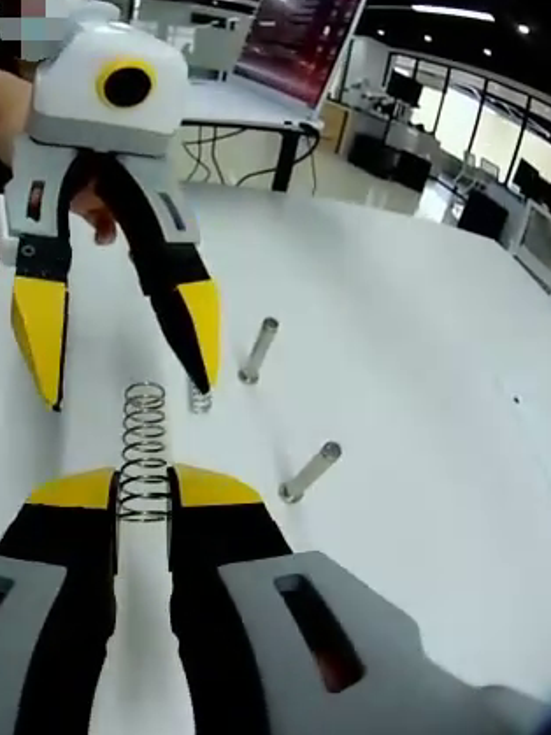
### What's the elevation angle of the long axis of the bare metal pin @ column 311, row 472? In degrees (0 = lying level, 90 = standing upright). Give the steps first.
Ends: upper column 338, row 443; lower column 282, row 500
Axis, lower to upper (right, down, forward): (0.34, -0.67, -0.66)
Up: (0.33, -0.66, -0.67)
Result: 89°

